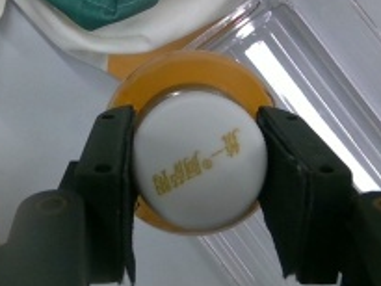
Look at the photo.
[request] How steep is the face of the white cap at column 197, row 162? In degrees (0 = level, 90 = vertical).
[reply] 7 degrees
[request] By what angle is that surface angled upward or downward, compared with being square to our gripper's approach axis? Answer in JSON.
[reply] {"direction": "up", "degrees": 19}
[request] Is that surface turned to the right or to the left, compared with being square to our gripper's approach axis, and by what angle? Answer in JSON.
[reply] {"direction": "none", "degrees": 0}
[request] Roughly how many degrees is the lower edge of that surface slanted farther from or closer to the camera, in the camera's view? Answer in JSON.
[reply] {"direction": "farther", "degrees": 6}
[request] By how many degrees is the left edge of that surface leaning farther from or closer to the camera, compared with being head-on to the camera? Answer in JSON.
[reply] {"direction": "closer", "degrees": 6}
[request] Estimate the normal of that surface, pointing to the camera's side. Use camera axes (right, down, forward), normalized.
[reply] (0.08, 0.05, -0.99)
